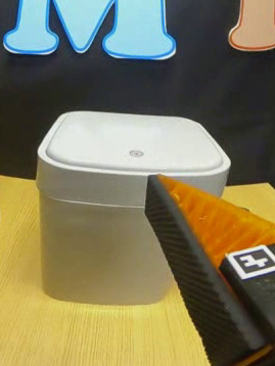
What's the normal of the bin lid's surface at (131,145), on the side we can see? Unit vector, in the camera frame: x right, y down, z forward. x=0.11, y=-0.86, z=-0.50
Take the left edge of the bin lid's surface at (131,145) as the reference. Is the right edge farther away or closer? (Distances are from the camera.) Farther away
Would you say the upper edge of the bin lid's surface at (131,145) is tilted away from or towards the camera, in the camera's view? Away
